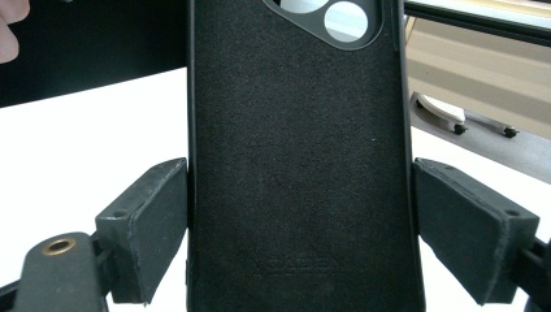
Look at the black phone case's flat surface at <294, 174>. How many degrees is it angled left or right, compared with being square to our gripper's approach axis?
3° right
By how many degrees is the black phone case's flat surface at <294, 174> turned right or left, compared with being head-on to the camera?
7° right
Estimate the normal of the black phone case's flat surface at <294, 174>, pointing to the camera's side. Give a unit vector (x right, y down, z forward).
[0.05, -0.17, -0.98]
